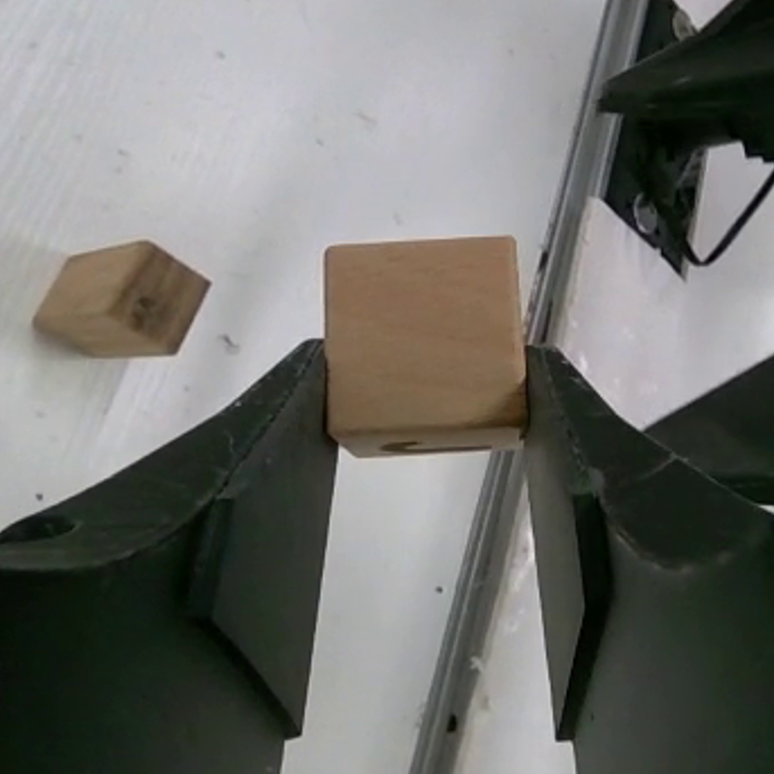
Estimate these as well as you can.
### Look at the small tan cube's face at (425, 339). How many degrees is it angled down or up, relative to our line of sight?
up by 16 deg

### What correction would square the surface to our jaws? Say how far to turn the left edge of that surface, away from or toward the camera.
turn it toward the camera by 3 deg

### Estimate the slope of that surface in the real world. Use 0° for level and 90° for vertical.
51 deg

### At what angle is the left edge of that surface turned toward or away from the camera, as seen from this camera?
away by 6 deg

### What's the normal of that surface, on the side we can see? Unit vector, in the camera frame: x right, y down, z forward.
(-0.14, -0.22, -0.97)

